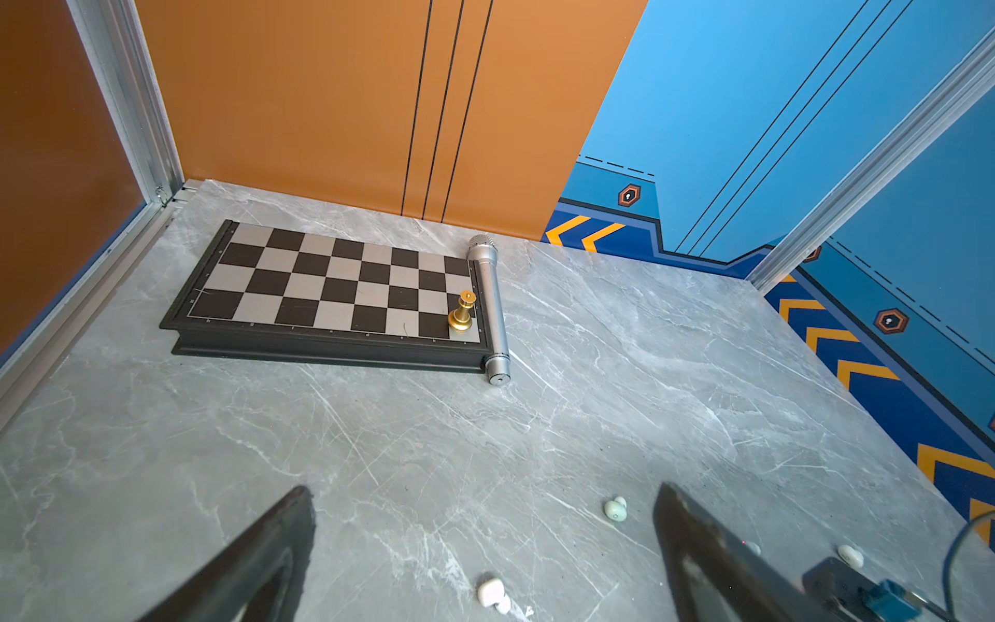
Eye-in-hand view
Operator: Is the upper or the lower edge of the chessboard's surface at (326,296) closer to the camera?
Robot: The lower edge.
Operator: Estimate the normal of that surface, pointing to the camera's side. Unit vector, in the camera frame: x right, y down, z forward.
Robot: (0.31, -0.67, -0.68)
